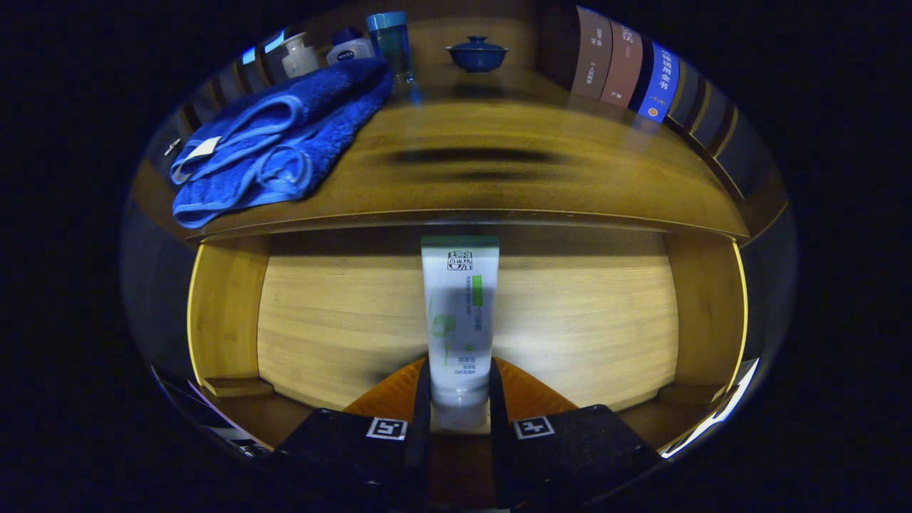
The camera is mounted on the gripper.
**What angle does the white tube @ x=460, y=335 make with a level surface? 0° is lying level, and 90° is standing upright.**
24°

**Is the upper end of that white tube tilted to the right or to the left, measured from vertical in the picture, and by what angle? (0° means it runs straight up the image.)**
0°

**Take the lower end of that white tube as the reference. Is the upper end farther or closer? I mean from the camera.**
closer

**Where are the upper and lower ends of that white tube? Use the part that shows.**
x=460, y=235 and x=461, y=433

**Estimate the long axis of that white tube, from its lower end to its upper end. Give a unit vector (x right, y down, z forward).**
[-0.01, -1.00, -0.07]

